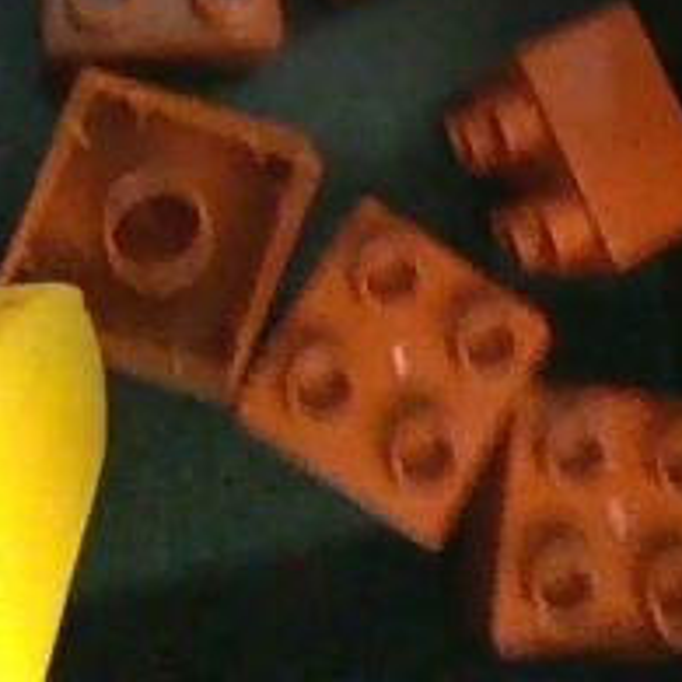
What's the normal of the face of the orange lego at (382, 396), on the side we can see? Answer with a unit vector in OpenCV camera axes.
(0.13, 0.03, -0.99)
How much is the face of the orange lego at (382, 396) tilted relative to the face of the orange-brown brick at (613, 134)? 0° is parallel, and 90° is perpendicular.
3°
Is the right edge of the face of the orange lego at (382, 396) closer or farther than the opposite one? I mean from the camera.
farther
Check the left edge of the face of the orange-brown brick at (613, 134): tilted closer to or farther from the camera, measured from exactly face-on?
closer
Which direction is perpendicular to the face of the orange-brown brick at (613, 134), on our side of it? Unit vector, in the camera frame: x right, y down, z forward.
(0.18, 0.00, -0.98)
